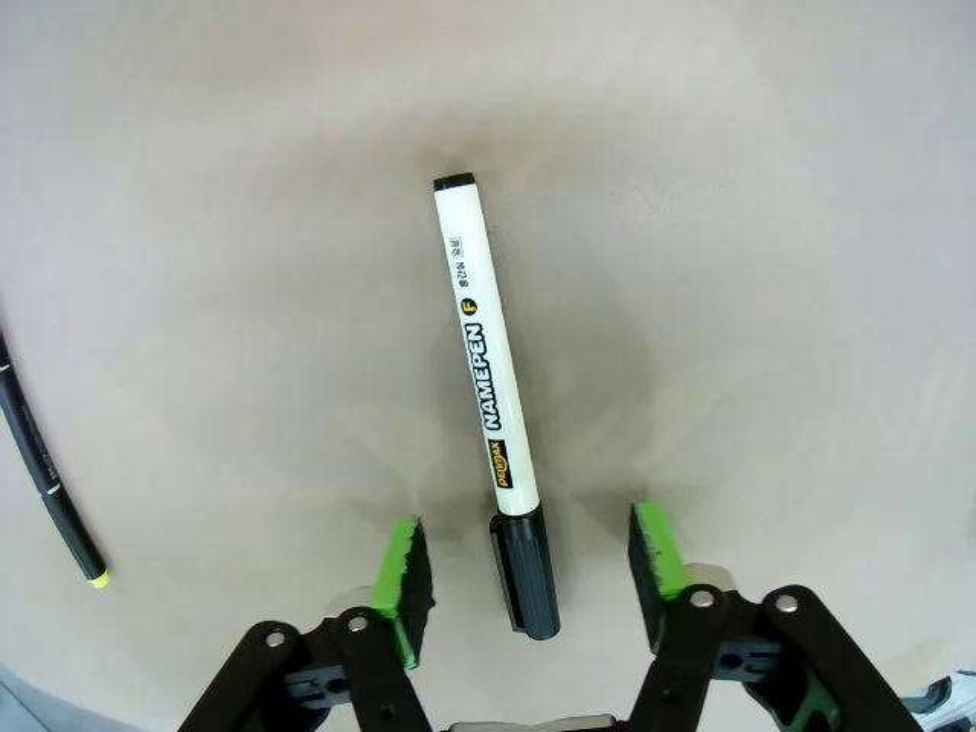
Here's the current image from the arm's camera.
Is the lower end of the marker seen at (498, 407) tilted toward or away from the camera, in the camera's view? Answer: Away from the camera
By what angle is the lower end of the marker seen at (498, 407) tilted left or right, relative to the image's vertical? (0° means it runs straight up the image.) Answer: Right by 10 degrees
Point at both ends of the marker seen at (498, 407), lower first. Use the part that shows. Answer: (538, 640) and (457, 174)
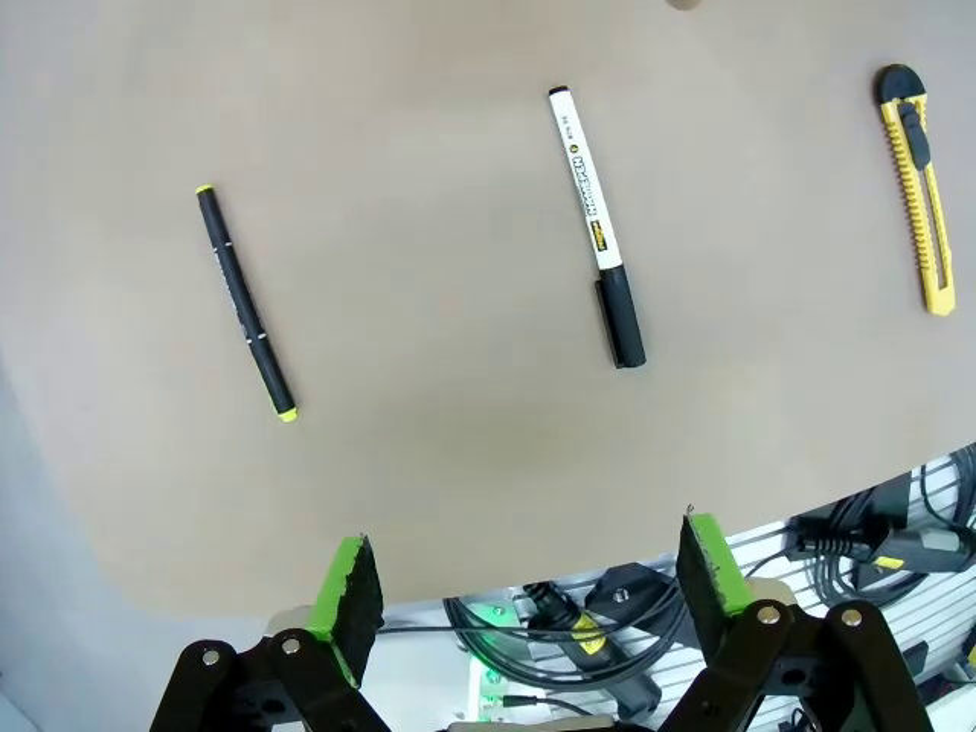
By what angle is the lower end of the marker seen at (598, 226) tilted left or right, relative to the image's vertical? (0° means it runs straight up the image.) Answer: Right by 15 degrees
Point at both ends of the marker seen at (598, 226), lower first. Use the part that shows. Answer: (633, 367) and (557, 87)
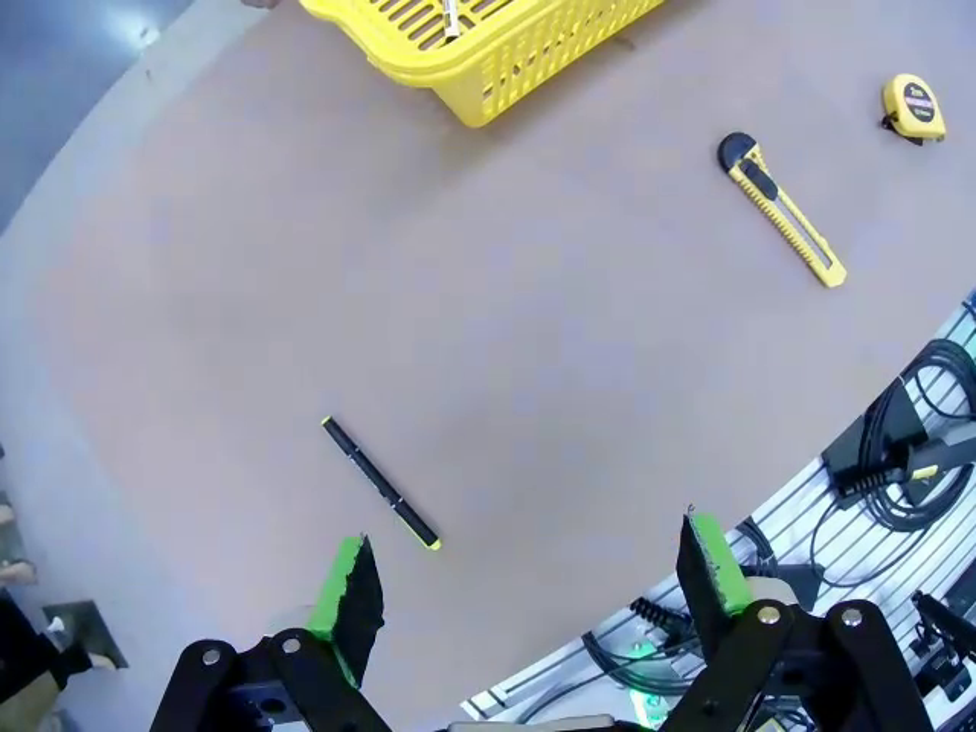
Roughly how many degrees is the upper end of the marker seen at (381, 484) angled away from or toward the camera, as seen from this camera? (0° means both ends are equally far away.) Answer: Toward the camera by 3 degrees
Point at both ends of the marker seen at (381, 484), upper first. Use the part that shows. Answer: (324, 418) and (439, 549)
